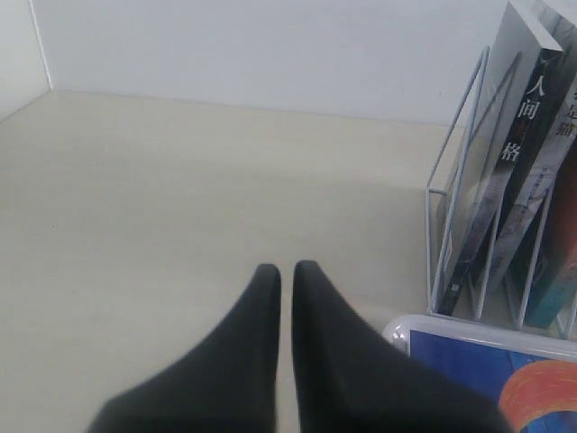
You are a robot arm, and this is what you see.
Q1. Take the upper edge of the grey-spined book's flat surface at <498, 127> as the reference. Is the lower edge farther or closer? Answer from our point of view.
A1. Closer.

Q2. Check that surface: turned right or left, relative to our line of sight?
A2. Left.

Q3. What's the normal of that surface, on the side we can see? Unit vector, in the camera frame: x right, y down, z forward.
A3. [-0.96, -0.23, 0.15]

